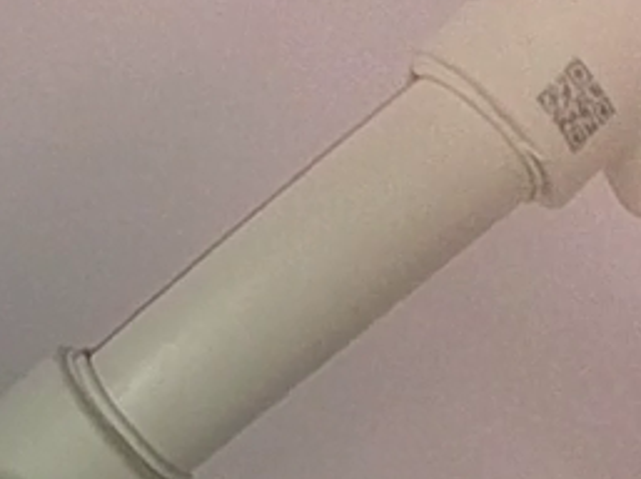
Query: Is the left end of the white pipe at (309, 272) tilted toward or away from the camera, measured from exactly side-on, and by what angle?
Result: 4 degrees toward
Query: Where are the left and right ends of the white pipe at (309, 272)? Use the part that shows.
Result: (131, 426) and (489, 120)
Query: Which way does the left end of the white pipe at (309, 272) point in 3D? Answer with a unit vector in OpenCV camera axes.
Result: x=-0.75, y=0.65, z=-0.10
